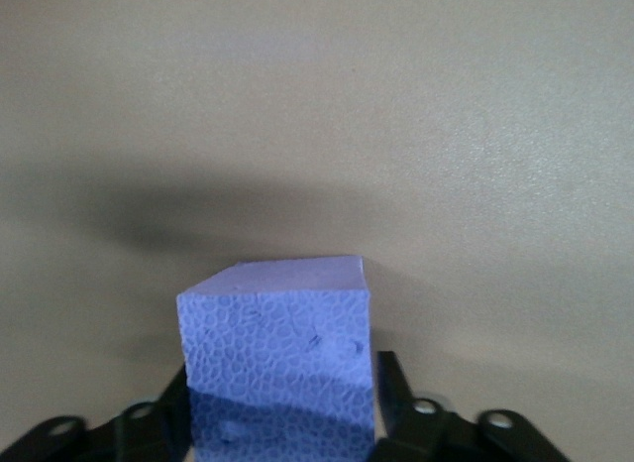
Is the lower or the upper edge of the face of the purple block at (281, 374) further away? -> Lower
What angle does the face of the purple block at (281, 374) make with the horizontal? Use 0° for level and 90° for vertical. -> 2°
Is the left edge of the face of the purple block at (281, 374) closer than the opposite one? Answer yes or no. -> No
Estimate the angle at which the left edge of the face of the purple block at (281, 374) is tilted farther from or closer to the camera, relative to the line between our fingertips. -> Farther by 6°
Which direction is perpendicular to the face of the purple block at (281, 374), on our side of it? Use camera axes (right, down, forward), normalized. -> (-0.10, 0.09, -0.99)
